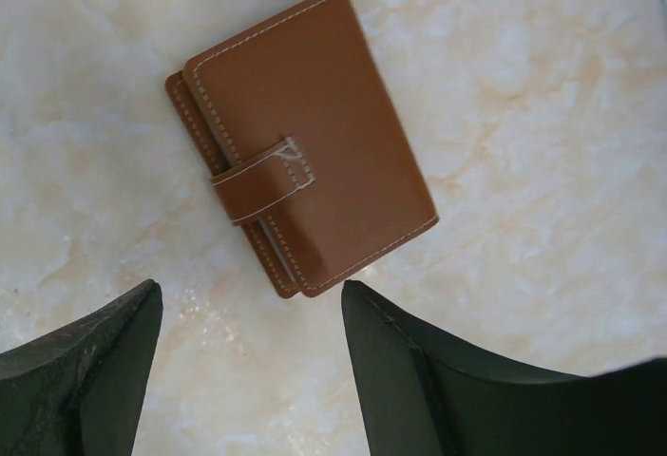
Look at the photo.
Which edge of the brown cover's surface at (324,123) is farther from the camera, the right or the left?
right

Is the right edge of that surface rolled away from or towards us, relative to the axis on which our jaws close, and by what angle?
away by 12°

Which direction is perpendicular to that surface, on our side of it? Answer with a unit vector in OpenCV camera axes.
x=0.38, y=0.15, z=-0.91

